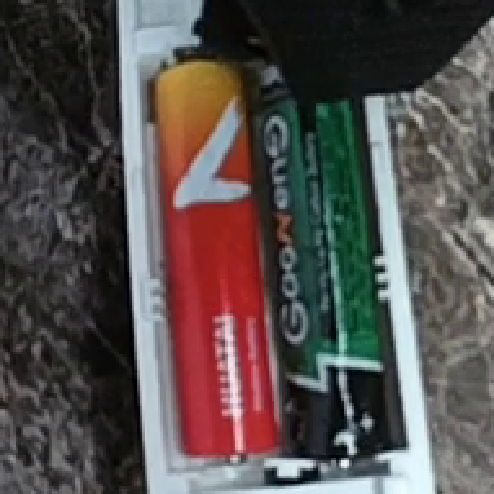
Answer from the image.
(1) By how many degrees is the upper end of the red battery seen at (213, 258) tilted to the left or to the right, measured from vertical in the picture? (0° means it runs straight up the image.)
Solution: Left by 5 degrees
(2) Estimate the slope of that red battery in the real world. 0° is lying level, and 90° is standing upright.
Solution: 2 degrees
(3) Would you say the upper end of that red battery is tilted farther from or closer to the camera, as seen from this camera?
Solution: Farther
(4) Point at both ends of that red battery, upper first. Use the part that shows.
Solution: (197, 60) and (234, 456)
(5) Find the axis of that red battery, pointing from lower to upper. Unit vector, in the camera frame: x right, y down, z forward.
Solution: x=-0.10, y=-0.97, z=0.21
